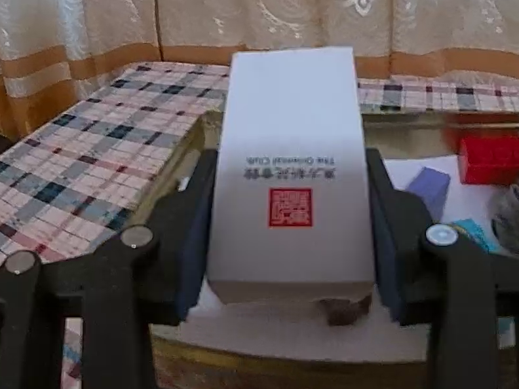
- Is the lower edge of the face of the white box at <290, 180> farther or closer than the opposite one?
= Closer
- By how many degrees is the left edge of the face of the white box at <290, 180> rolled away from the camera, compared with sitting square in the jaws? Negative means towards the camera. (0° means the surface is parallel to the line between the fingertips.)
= 0
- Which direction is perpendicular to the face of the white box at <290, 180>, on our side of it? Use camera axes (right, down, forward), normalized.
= [-0.05, -0.41, -0.91]
